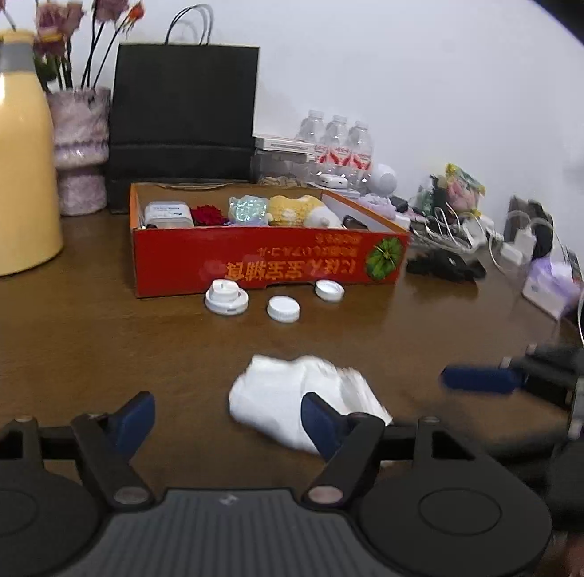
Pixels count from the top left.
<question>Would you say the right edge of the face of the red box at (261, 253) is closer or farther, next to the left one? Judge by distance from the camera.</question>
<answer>Farther.</answer>
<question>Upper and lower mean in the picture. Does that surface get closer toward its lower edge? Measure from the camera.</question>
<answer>Nope.</answer>
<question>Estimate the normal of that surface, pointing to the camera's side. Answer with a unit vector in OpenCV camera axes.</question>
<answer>[0.40, 0.51, -0.76]</answer>
